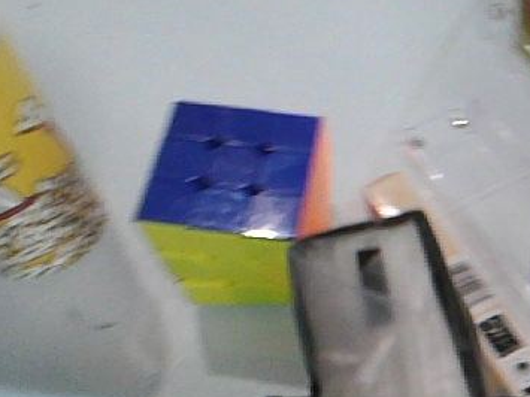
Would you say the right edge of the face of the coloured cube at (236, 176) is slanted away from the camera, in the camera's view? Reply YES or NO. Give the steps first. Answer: Normal (right, down, forward): [-0.14, -0.55, -0.82]
Result: NO
